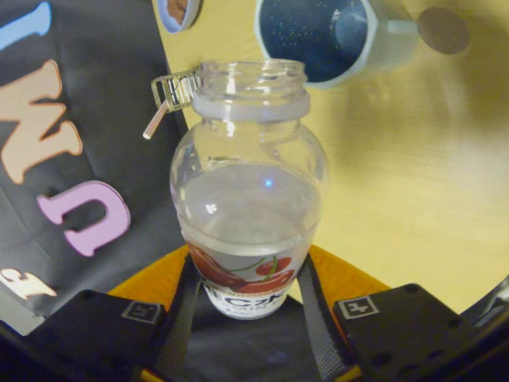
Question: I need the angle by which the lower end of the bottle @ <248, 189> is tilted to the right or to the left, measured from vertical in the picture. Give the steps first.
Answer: Ends: lower <249, 319>; upper <249, 58>
Result: 0°

